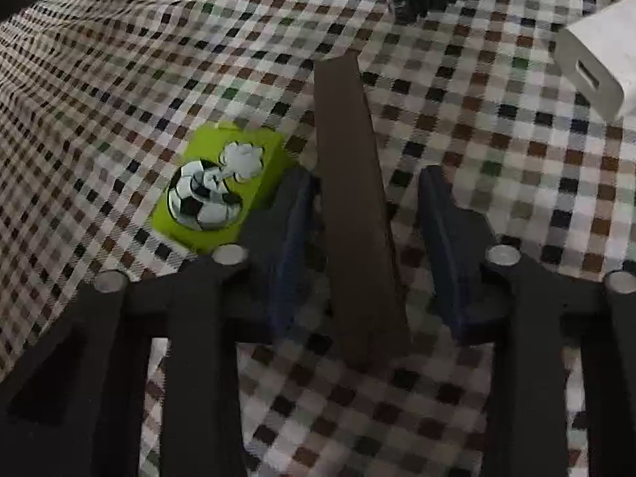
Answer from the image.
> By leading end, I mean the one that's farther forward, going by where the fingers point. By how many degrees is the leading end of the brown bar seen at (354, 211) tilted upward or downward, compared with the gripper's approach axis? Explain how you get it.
Ends: upper (333, 54); lower (377, 365)
Axis, lower to upper (right, down, forward): [-0.08, -0.95, 0.30]
Fingers: [0.09, -0.62, 0.78]
Result: upward by 34 deg
